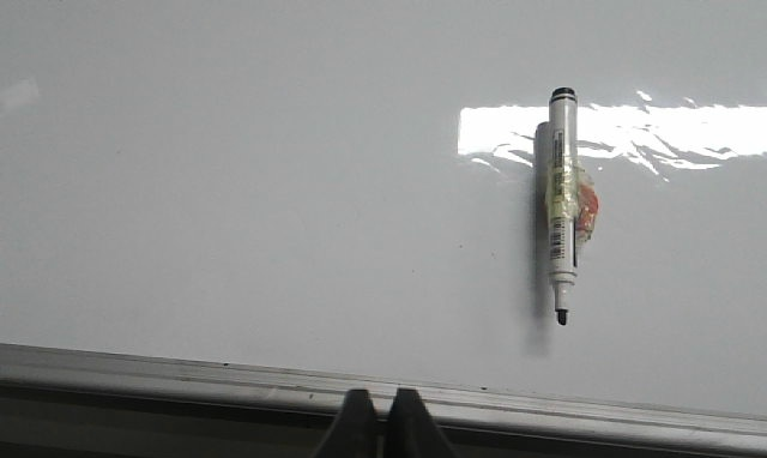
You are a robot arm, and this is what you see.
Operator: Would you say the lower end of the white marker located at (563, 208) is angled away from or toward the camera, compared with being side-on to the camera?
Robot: toward
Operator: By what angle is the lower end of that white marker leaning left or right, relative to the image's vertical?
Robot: 1 deg left
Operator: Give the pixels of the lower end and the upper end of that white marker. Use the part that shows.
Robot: (562, 324) and (565, 87)
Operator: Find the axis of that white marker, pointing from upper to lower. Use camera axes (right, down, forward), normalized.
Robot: (-0.10, 0.93, -0.35)
